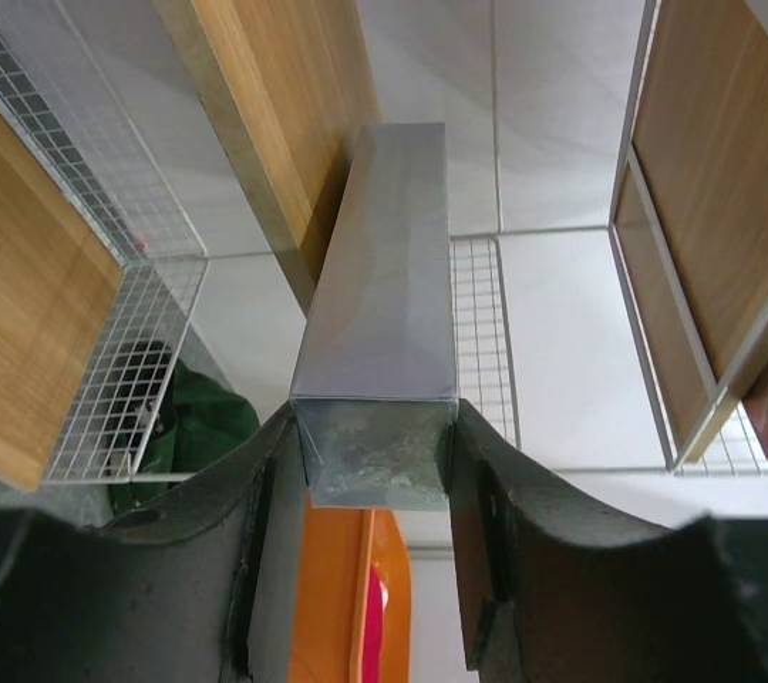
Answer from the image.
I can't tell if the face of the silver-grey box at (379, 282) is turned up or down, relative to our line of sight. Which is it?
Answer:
Up.
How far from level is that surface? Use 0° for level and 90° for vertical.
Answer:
84°.
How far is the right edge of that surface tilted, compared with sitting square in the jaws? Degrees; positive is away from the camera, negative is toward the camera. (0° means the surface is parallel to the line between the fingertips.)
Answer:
-1
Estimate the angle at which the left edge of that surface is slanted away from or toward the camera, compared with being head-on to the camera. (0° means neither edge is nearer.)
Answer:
Away by 4°.
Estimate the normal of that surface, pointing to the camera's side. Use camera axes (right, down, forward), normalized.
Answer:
[-0.03, -0.76, -0.65]
